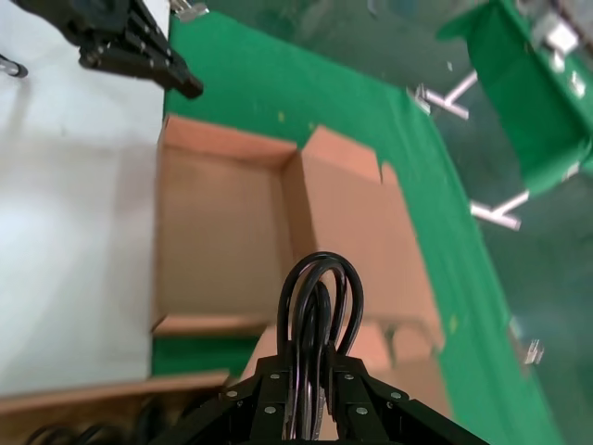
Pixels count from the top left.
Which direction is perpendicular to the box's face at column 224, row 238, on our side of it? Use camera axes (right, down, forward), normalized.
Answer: (0.47, -0.46, -0.76)
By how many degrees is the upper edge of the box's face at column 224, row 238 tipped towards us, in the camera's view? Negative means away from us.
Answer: -26
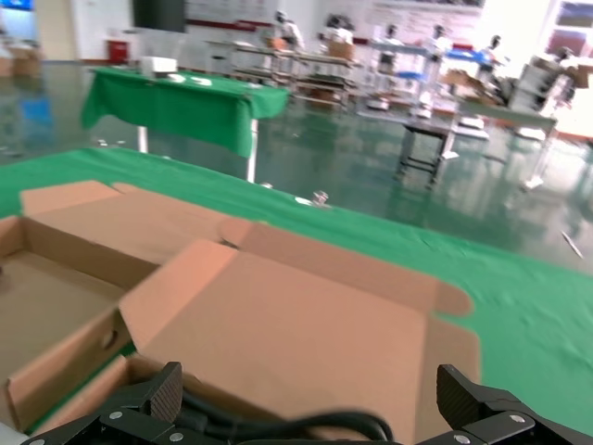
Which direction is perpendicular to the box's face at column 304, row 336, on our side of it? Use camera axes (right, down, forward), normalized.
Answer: (0.09, -0.85, -0.52)
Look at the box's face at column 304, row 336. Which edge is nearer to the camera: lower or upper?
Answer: lower
